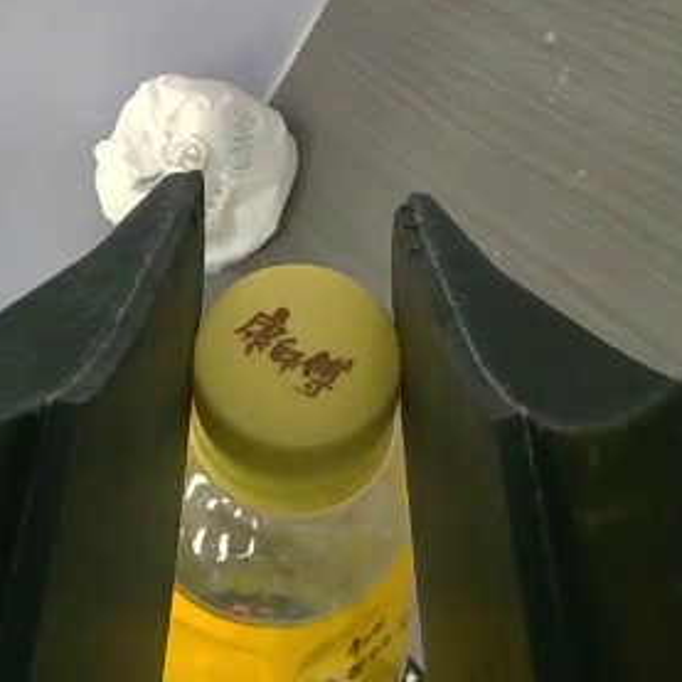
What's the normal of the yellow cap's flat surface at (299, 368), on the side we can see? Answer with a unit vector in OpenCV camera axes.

[0.03, -0.48, -0.88]

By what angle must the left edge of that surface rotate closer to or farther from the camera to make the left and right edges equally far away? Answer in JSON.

{"turn": "none", "degrees": 0}

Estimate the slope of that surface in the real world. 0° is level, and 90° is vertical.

46°.

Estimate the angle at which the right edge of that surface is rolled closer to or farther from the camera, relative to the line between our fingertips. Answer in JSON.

{"direction": "none", "degrees": 0}

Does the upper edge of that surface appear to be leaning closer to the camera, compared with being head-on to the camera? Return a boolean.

False

